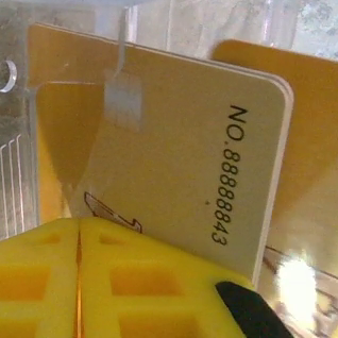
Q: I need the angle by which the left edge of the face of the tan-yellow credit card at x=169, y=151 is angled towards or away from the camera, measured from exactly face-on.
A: away by 26°
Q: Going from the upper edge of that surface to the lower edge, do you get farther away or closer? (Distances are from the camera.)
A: farther away
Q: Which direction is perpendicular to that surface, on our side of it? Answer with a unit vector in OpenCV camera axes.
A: x=-0.41, y=0.38, z=-0.83
